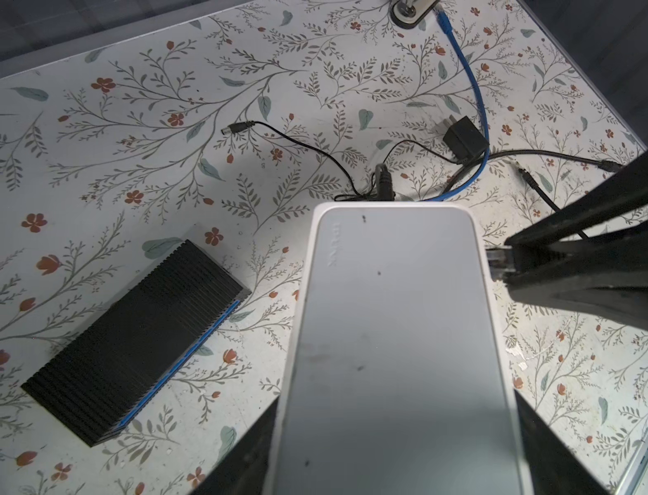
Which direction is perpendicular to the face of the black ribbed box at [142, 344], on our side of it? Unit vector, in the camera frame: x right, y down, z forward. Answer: x=0.00, y=-0.27, z=-0.96
